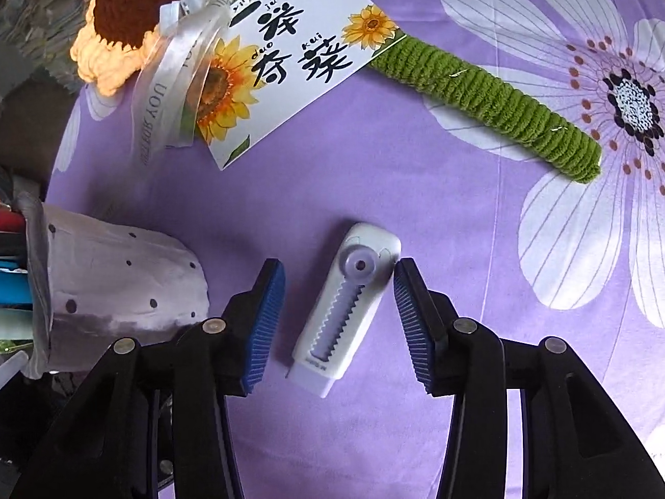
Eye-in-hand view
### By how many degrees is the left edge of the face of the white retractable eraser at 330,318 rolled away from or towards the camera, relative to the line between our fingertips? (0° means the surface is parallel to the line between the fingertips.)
Away from the camera by 12 degrees

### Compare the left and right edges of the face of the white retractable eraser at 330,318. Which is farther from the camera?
The left edge

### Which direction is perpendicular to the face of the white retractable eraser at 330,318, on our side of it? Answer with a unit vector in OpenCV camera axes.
[-0.23, -0.04, -0.97]

